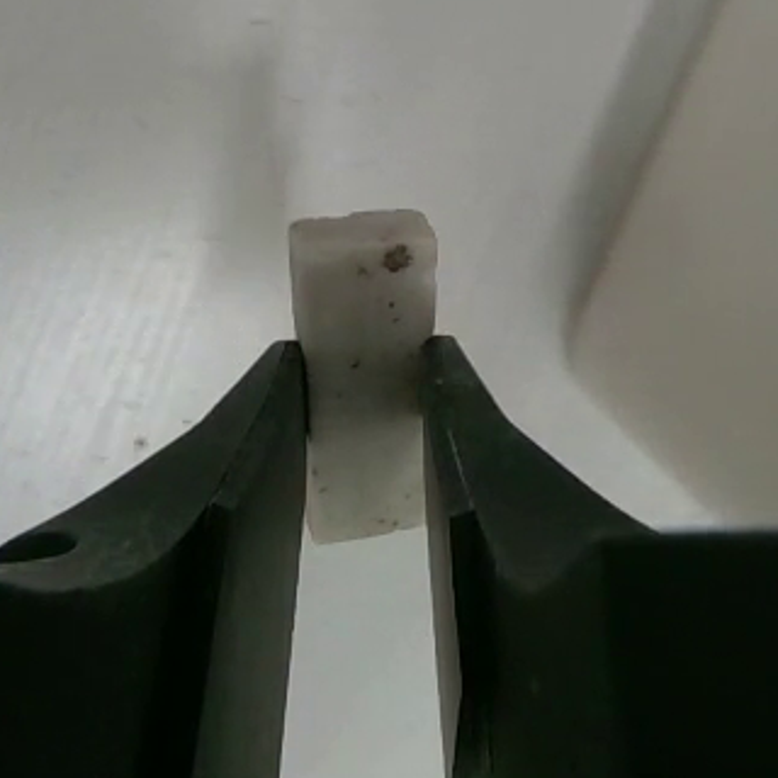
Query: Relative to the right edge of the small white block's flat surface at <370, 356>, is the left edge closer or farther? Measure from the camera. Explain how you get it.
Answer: Normal (right, down, forward): x=0.19, y=0.61, z=-0.77
Result: closer
